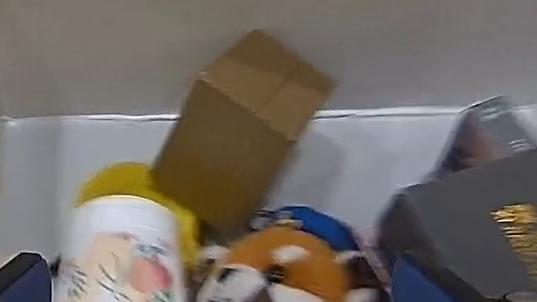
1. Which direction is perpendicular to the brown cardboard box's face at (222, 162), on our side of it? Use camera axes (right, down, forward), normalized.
[-0.35, 0.42, -0.84]
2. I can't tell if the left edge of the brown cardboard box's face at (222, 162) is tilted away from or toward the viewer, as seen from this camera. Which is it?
Away
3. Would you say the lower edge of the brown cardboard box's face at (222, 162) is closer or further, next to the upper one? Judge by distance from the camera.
Further
